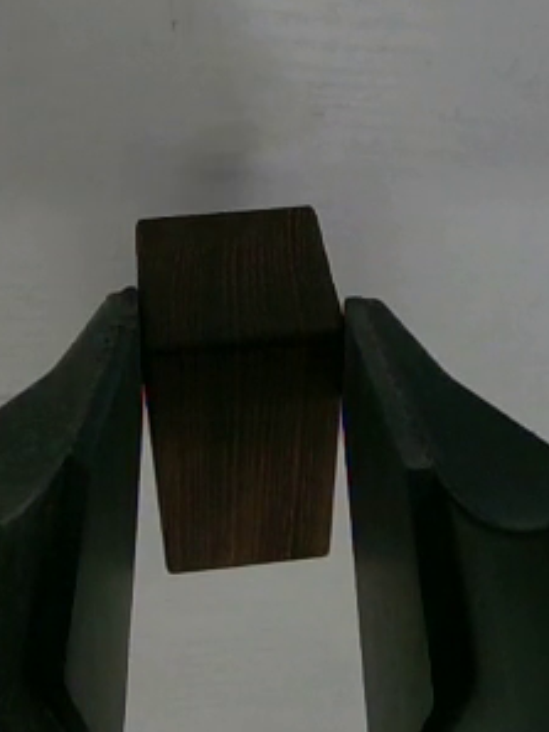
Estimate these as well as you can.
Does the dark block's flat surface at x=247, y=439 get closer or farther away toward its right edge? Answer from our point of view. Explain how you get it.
Normal (right, down, forward): x=0.17, y=0.66, z=-0.73
Result: Farther away.
